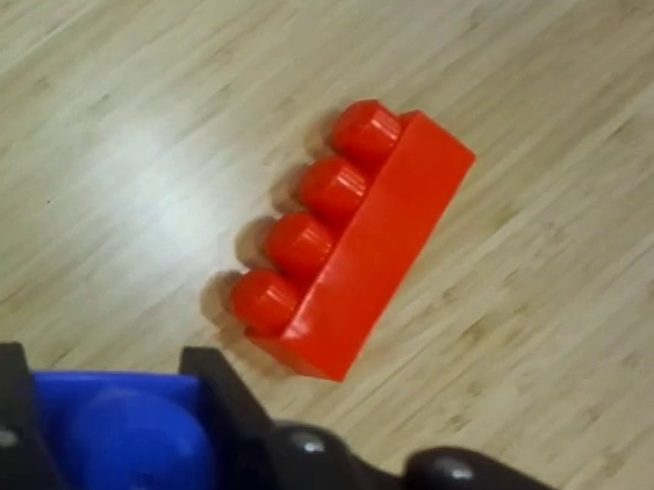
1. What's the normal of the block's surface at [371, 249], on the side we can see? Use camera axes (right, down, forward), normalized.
[0.54, -0.04, -0.84]
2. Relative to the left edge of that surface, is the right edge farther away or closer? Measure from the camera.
farther away
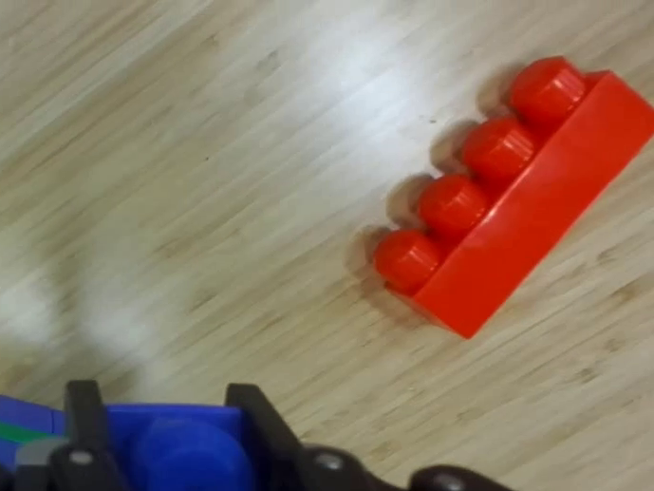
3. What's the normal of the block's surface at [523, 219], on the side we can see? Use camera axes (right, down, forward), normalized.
[0.31, 0.15, -0.94]
